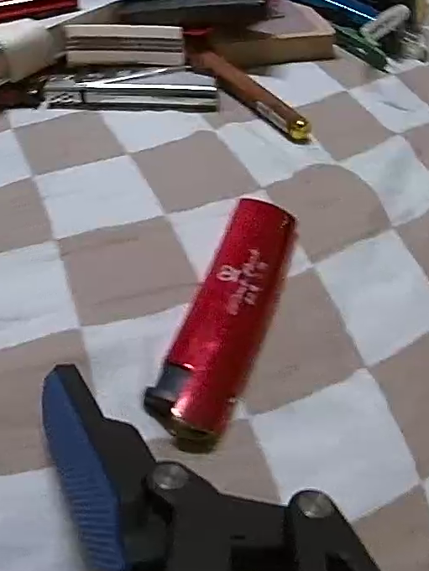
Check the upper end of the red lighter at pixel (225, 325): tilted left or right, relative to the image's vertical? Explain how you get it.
Ends: upper (269, 203); lower (170, 443)
Result: right

